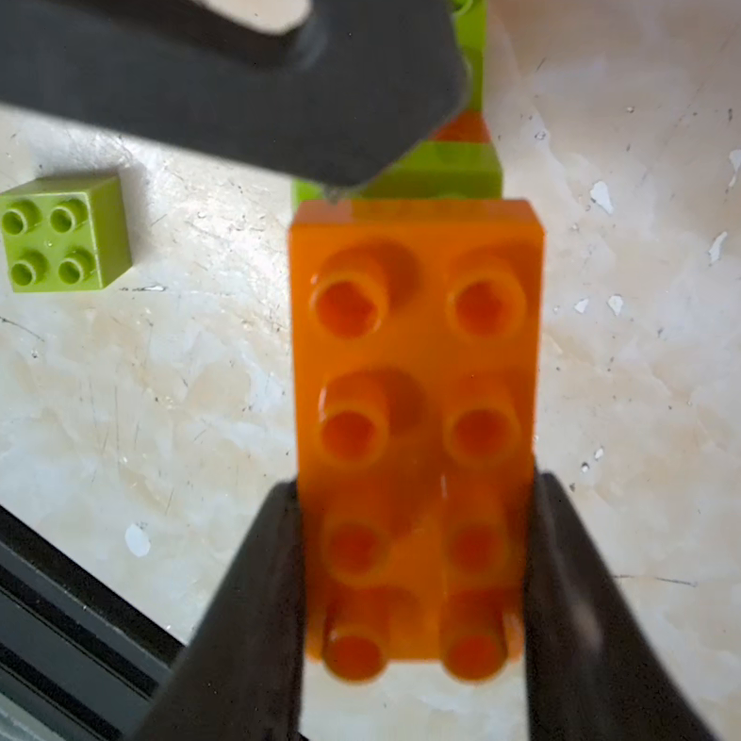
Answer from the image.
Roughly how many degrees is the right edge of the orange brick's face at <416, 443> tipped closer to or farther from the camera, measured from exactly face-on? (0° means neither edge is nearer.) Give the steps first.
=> Normal (right, down, forward): [-0.08, 0.48, -0.87]
Result: 1° closer
